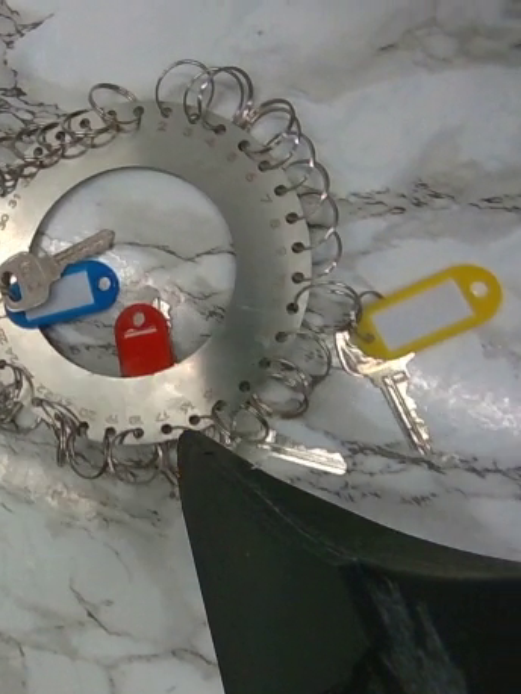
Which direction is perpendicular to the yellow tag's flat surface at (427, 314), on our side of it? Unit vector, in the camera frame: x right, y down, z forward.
x=0.04, y=-0.01, z=-1.00
